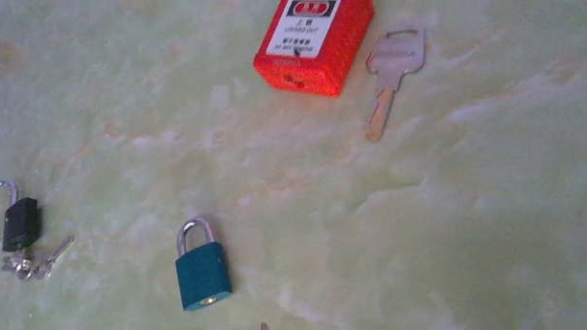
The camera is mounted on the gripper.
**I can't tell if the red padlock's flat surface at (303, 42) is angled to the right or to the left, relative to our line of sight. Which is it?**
left

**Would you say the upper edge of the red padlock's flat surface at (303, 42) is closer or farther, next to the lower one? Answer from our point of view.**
farther

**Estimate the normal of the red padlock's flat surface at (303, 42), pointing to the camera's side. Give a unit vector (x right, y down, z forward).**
(-0.43, -0.37, -0.82)

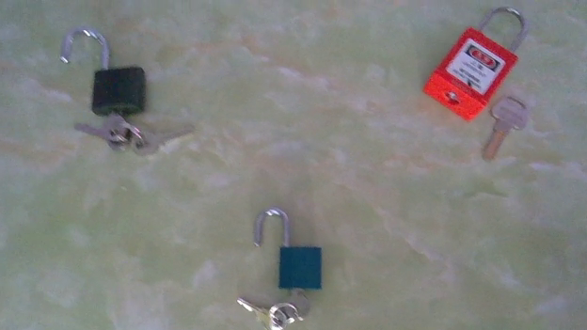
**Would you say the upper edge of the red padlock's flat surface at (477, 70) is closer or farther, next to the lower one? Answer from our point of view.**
farther

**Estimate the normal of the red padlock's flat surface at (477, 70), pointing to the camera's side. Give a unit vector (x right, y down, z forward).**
(0.03, -0.37, -0.93)

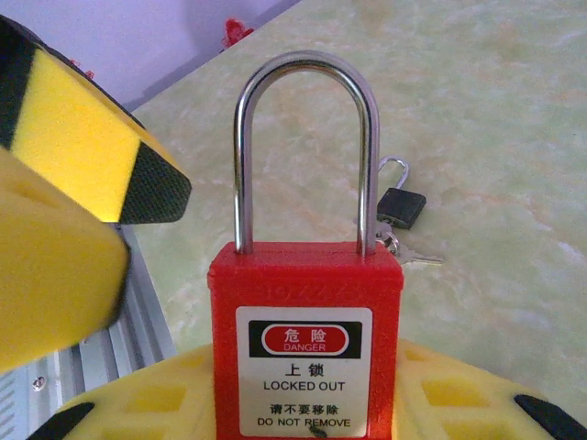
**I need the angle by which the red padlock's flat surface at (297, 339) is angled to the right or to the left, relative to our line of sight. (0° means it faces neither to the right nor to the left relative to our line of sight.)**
2° left

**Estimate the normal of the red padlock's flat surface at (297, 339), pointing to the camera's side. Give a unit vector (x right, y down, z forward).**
(-0.04, 0.16, -0.99)

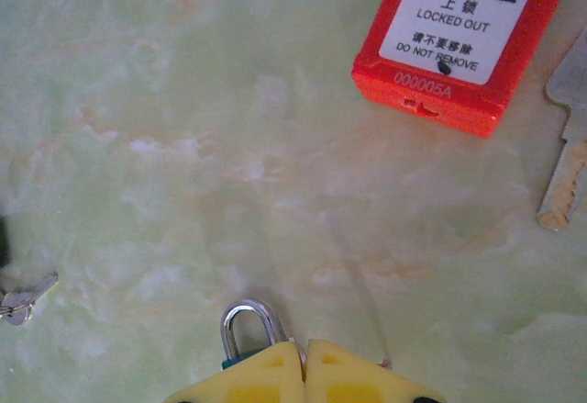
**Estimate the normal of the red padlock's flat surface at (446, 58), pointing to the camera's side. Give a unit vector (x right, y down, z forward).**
(-0.38, -0.06, -0.92)

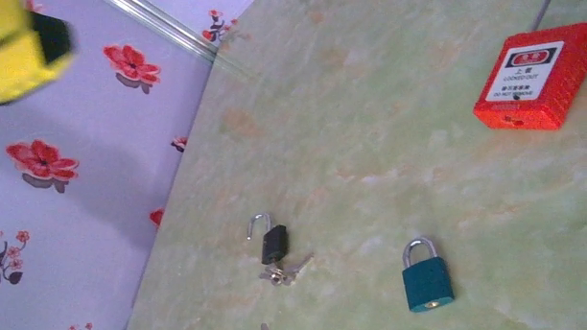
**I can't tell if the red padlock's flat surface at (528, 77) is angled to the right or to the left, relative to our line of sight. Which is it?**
left

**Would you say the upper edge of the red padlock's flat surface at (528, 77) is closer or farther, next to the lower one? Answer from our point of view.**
farther

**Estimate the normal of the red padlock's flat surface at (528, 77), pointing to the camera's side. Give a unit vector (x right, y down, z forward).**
(-0.77, -0.41, -0.49)

